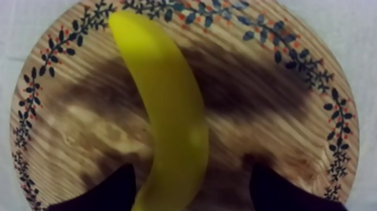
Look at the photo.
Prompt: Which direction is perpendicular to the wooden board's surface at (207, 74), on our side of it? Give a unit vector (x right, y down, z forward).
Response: x=-0.07, y=0.23, z=-0.97

